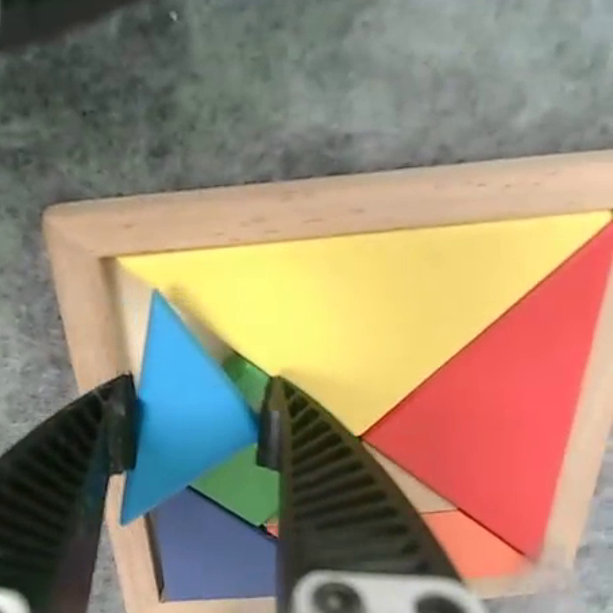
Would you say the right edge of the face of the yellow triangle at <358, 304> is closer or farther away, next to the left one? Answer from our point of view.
farther away
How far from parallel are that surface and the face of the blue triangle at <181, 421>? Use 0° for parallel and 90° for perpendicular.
17 degrees
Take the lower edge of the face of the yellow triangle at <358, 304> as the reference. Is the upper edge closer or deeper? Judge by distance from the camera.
closer
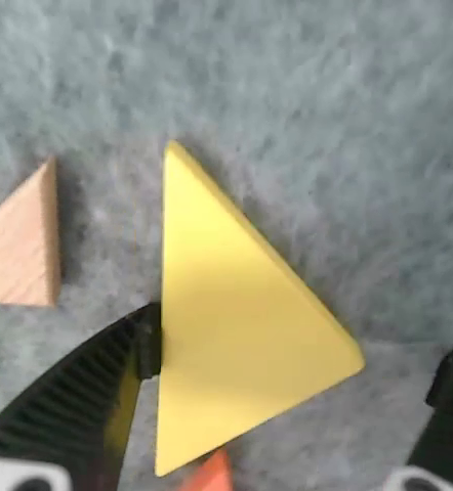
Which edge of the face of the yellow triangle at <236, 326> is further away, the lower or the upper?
the lower edge
